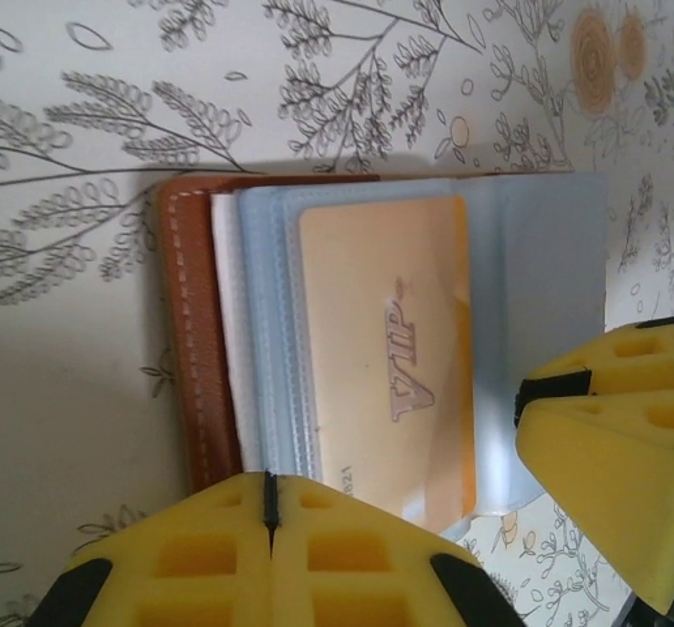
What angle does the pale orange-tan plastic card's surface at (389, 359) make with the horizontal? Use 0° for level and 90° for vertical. 2 deg
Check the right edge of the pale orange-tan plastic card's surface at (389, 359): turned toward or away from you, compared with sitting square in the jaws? away from me
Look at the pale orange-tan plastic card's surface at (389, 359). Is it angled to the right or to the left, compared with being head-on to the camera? to the right
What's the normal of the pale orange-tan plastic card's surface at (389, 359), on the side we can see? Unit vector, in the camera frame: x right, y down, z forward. (0.68, 0.06, -0.73)
